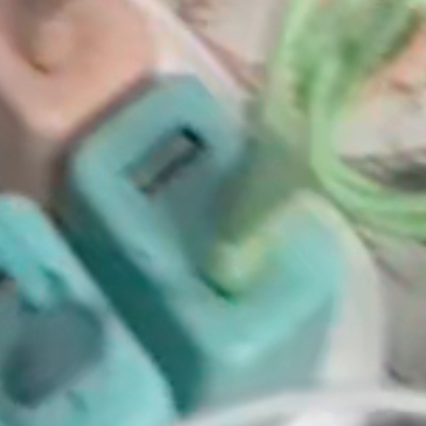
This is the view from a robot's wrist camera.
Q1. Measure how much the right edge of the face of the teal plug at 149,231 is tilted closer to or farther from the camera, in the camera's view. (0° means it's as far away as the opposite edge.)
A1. 3° farther from the camera.

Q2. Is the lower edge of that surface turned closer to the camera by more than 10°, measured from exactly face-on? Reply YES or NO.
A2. YES

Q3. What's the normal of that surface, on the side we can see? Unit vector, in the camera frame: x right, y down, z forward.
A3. x=0.07, y=-0.44, z=-0.89

